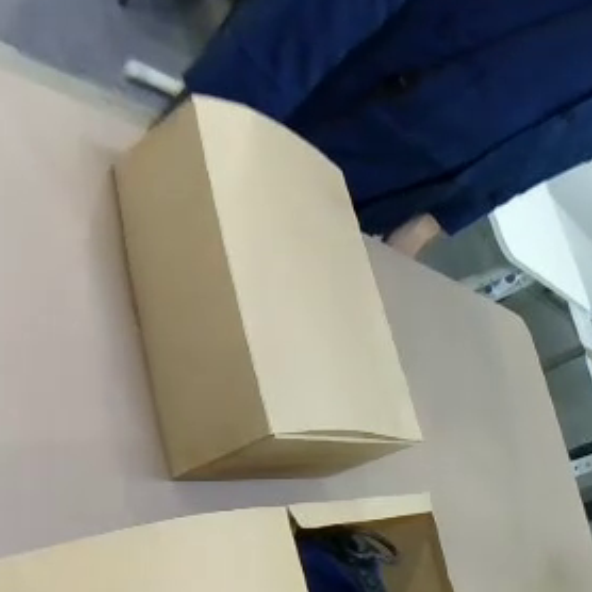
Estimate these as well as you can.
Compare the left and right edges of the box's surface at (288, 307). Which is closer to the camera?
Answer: Left
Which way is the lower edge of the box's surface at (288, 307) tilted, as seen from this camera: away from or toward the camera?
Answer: Toward
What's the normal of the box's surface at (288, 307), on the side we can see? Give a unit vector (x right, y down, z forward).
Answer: x=0.75, y=-0.40, z=-0.52
